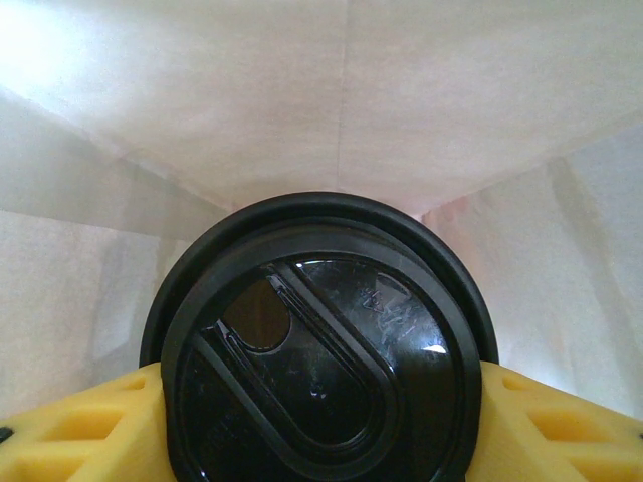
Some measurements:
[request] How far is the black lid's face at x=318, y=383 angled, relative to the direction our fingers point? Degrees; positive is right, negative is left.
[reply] 0
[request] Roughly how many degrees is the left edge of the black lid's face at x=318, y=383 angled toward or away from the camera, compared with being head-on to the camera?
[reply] 1 degree away from the camera
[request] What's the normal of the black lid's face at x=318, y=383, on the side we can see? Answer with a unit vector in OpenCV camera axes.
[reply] x=-0.01, y=-0.03, z=-1.00
